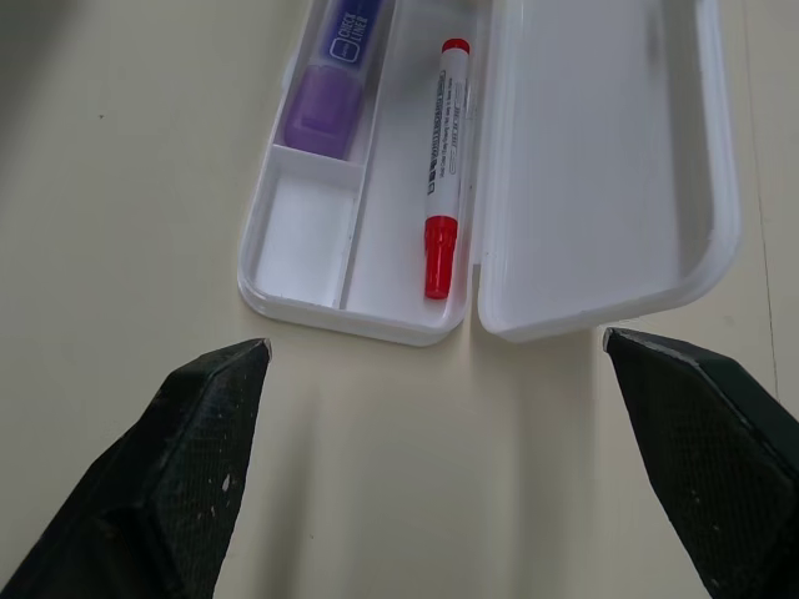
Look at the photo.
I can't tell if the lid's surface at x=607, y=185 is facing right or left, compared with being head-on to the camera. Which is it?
left
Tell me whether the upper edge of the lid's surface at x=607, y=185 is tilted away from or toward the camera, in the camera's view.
away from the camera
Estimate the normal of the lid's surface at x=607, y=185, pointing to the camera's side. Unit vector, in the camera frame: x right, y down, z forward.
[-0.87, -0.28, -0.40]
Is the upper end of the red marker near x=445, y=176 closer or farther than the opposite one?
farther
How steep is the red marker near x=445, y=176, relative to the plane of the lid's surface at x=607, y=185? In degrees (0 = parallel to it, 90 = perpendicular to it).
3°
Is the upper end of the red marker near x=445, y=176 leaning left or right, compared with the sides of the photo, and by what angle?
right by 4°
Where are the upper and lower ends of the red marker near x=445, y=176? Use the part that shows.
x=455, y=39 and x=437, y=299
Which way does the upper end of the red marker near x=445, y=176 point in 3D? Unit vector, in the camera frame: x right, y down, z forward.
[0.09, -0.94, 0.33]
